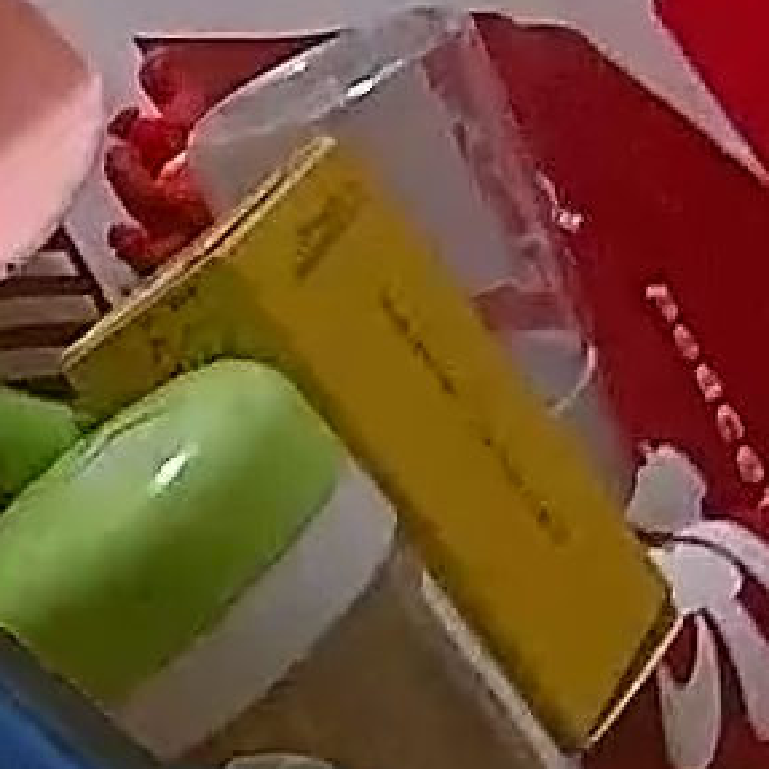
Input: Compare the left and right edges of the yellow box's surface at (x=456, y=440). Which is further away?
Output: Right
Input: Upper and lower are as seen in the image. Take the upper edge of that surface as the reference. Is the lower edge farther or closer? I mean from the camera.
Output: Closer
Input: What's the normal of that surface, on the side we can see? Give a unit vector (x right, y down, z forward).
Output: (0.66, -0.40, -0.63)
